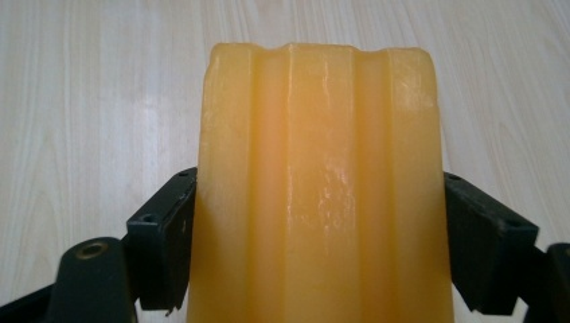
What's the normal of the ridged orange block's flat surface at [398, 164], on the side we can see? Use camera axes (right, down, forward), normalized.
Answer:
x=0.00, y=-0.14, z=-0.99
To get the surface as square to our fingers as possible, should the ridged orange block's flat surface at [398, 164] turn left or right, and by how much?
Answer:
Turn it right by 1 degree.
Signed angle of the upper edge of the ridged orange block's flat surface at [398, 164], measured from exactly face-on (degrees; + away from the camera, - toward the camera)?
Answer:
8
